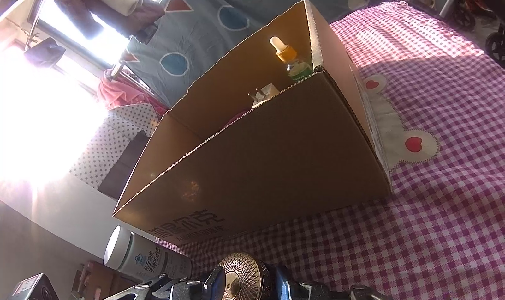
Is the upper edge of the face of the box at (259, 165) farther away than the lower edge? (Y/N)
N

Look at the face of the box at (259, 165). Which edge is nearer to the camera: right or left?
right

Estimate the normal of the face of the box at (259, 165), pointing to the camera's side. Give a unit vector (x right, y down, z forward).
(-0.14, 0.73, -0.67)

